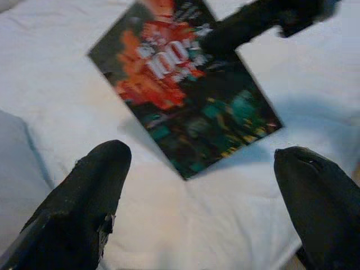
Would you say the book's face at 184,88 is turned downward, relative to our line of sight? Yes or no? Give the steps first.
Normal (right, down, forward): (-0.24, 0.42, -0.88)
Result: Yes.
